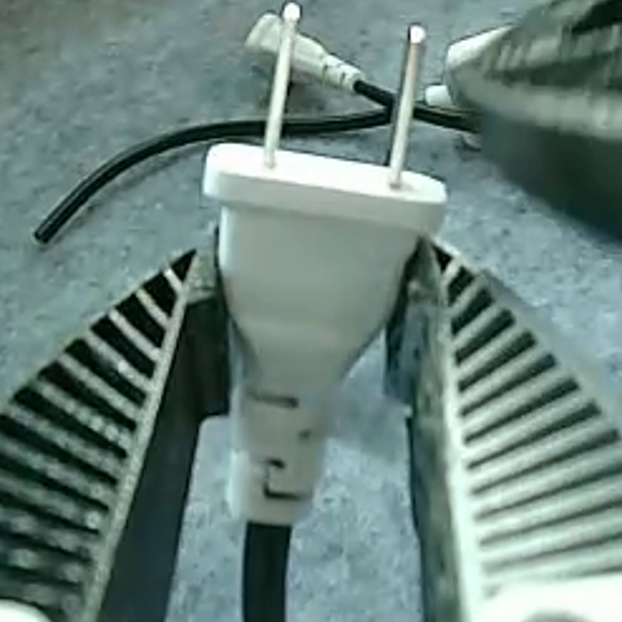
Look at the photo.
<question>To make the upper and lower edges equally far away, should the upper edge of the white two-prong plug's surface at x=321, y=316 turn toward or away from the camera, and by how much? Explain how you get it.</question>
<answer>Normal (right, down, forward): (-0.08, 0.56, -0.82)
Result: turn it away from the camera by 34 degrees</answer>
